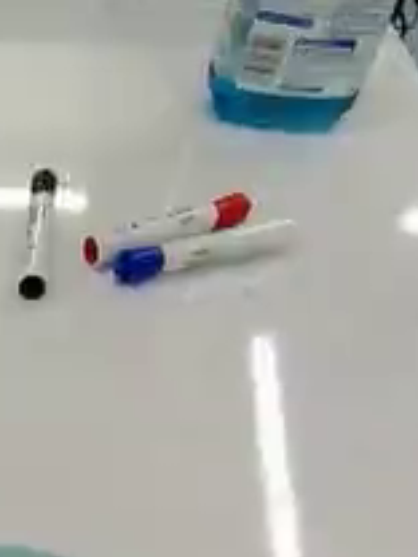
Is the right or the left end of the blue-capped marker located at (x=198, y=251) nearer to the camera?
left
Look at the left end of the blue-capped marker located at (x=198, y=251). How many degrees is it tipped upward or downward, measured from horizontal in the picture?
12 deg down
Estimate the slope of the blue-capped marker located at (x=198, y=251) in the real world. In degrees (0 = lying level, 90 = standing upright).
2 deg
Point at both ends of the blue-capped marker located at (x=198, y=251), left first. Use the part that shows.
(x=111, y=270) and (x=293, y=232)
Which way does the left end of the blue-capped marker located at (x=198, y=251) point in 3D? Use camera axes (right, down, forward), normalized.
x=-0.78, y=0.09, z=-0.62
